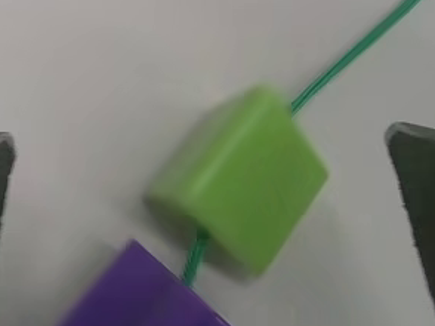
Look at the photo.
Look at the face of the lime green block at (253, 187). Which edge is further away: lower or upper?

lower

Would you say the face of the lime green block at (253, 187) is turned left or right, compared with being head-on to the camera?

right

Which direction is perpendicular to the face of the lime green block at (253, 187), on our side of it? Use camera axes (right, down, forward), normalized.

x=0.47, y=0.12, z=-0.87

